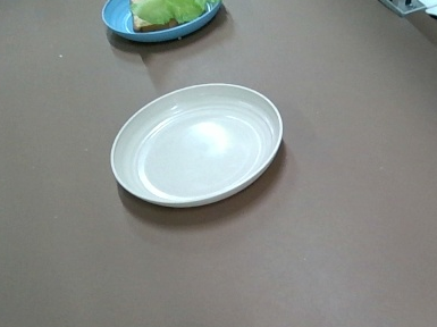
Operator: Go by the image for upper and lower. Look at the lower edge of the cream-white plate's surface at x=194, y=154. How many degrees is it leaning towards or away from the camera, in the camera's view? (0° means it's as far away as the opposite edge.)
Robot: 47 degrees towards the camera
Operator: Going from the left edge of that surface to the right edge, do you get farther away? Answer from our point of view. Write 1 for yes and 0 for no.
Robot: 0
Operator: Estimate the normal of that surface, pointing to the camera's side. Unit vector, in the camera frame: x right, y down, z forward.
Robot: (-0.24, -0.69, -0.68)
